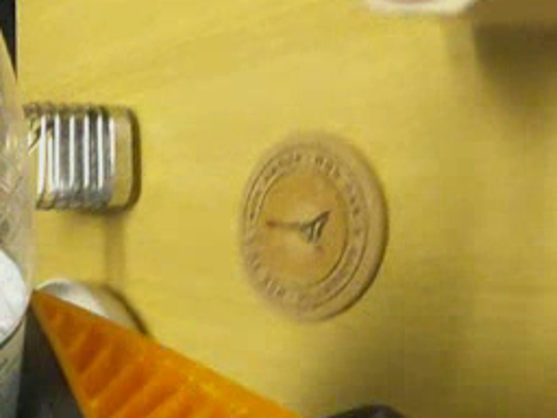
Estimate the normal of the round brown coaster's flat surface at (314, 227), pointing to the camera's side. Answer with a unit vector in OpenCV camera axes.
(-0.73, 0.02, -0.68)
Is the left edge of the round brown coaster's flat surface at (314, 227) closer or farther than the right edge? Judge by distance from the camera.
Farther
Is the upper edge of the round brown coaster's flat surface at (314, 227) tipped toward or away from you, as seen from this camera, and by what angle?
Toward by 3°
